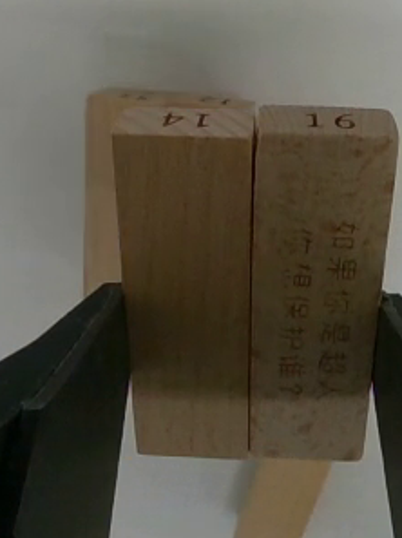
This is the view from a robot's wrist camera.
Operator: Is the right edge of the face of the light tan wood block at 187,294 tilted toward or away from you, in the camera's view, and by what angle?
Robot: 10° toward.
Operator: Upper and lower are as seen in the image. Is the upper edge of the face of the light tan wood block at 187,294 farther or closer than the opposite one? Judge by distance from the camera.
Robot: Closer.
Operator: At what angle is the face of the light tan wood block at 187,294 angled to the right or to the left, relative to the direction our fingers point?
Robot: 5° left.
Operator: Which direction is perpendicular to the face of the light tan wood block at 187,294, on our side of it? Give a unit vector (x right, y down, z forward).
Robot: (-0.14, 0.50, -0.85)
